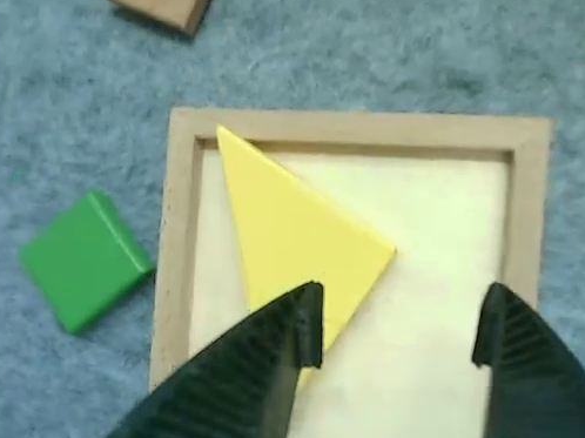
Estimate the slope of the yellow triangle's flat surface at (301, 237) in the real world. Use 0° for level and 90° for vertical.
1 degree

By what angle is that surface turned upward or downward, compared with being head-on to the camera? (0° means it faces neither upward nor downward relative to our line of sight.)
down by 3 degrees

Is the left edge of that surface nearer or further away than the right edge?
further away

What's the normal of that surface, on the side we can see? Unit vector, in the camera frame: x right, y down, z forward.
[-0.29, 0.01, -0.96]

